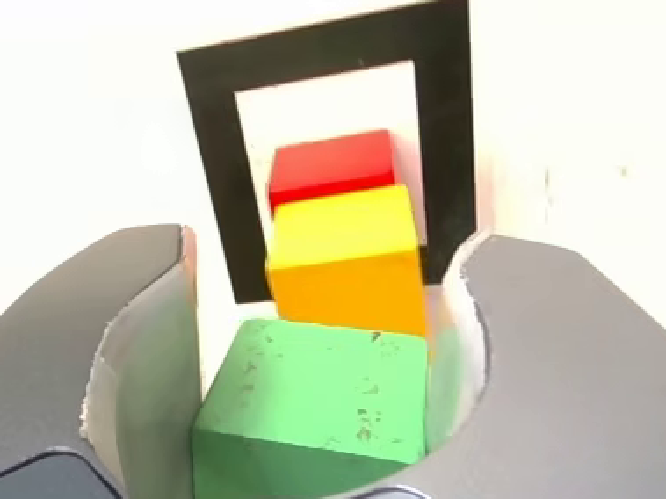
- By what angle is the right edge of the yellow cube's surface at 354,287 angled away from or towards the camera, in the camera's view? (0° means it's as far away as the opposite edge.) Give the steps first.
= Normal (right, down, forward): (0.02, 0.54, -0.84)
Result: 3 degrees away
